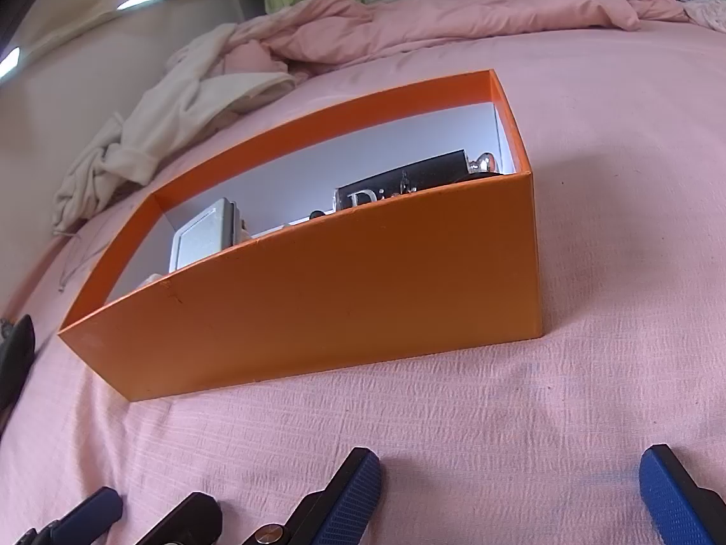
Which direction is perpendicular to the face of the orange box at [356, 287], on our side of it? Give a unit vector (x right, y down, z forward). x=-0.15, y=0.62, z=-0.77
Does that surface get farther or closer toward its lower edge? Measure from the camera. farther
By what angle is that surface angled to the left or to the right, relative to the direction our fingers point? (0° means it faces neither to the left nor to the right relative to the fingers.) right by 8 deg
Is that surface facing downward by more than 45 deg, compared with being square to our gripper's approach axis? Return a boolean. false
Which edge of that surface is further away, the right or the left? left
